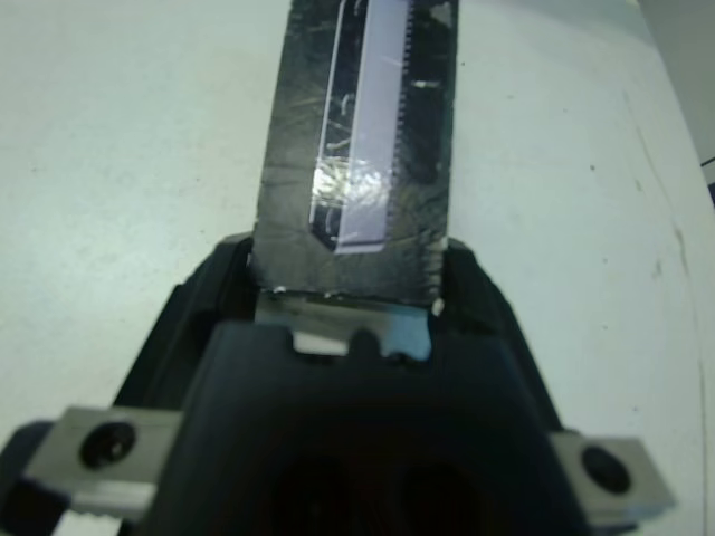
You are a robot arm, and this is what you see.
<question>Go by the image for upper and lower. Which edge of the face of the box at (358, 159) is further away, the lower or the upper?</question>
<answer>The upper edge</answer>
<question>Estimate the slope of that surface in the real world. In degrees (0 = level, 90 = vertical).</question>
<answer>19°</answer>
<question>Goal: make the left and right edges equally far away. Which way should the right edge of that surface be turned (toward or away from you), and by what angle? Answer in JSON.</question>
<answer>{"turn": "none", "degrees": 0}</answer>
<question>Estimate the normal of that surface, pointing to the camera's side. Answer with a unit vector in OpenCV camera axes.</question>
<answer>[0.00, -0.19, -0.98]</answer>
